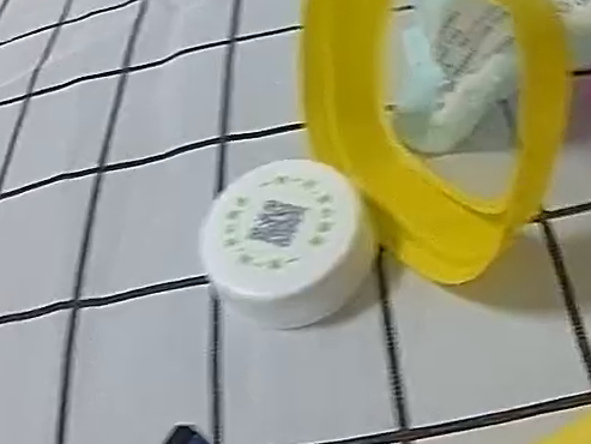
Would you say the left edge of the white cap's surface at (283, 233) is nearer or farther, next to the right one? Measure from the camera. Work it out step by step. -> Normal (right, down, forward): [-0.30, -0.55, -0.78]
Result: farther
